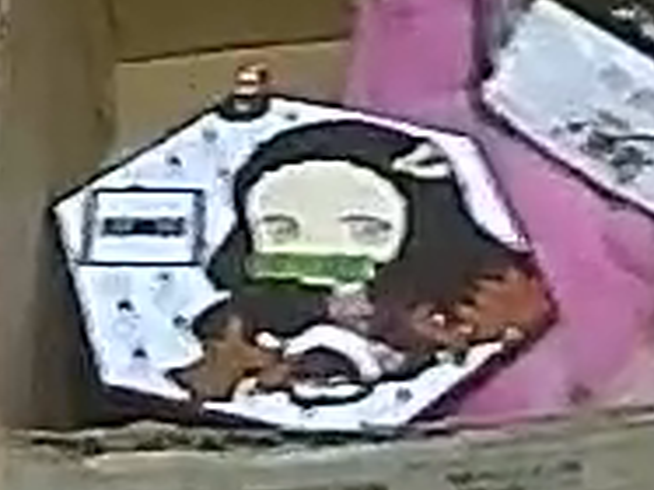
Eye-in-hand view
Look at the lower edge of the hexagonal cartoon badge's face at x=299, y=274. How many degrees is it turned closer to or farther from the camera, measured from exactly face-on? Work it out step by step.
Normal (right, down, forward): x=0.07, y=-0.71, z=-0.70
Result: Closer to the camera by 45°.

